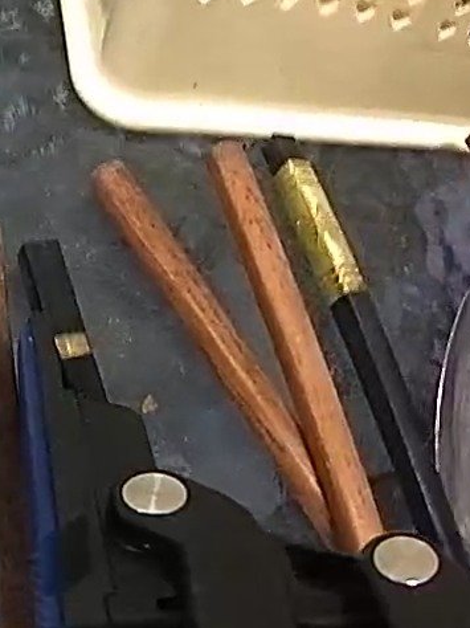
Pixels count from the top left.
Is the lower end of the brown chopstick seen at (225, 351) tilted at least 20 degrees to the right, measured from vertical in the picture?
yes

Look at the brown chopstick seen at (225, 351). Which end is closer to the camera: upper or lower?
the lower end

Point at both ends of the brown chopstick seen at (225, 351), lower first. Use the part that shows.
(341, 540) and (104, 162)

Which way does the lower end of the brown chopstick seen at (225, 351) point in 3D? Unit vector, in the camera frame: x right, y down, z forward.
x=0.54, y=0.82, z=-0.20

